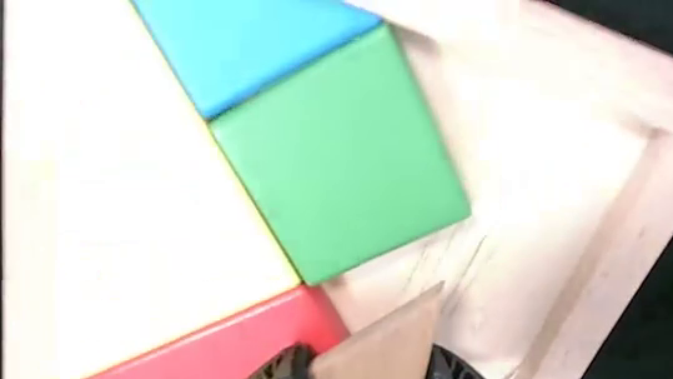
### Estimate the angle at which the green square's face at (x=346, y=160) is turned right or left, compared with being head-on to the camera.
6° left

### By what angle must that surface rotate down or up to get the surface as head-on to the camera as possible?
Turn it 15° up

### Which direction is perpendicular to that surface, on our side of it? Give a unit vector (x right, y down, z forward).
x=-0.12, y=0.30, z=-0.95

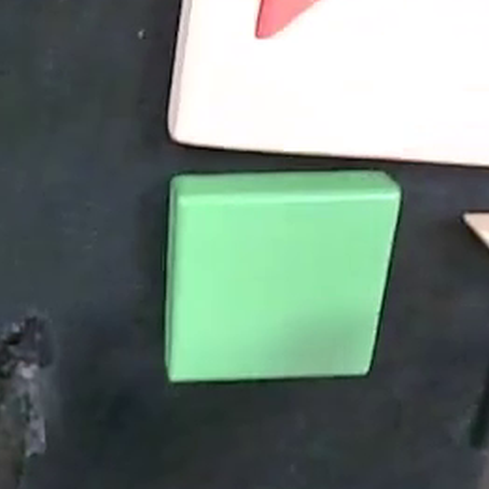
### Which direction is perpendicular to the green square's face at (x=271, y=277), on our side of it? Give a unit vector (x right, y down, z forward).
x=0.20, y=0.48, z=-0.85

